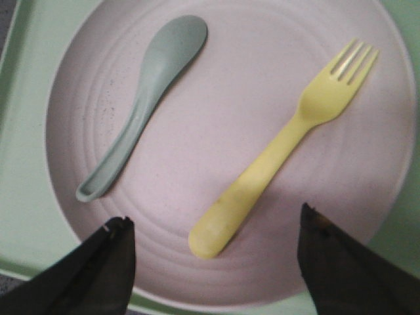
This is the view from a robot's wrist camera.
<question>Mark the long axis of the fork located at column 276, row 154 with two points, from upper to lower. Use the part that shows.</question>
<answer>column 371, row 45 and column 192, row 252</answer>
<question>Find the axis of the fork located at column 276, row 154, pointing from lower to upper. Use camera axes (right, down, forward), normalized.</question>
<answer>[0.65, -0.76, -0.02]</answer>
